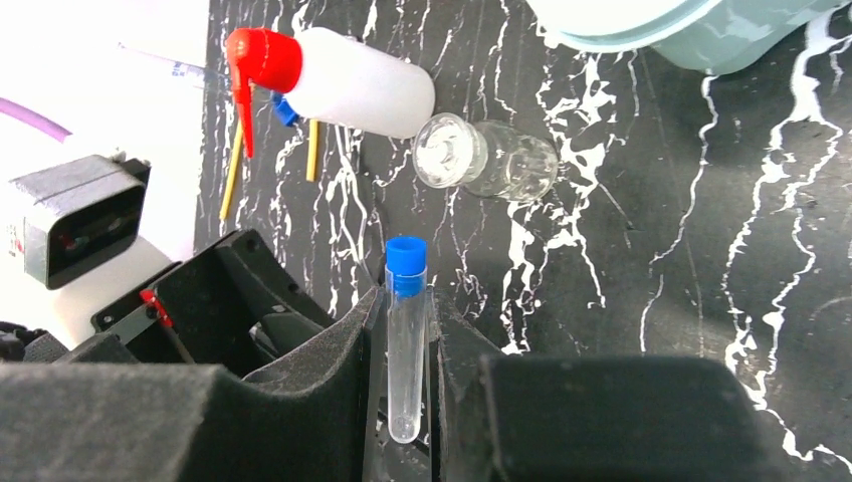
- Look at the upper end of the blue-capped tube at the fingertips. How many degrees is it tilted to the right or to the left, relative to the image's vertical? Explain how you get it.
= Ends: upper (407, 237); lower (404, 443)
Result: 1 degree to the right
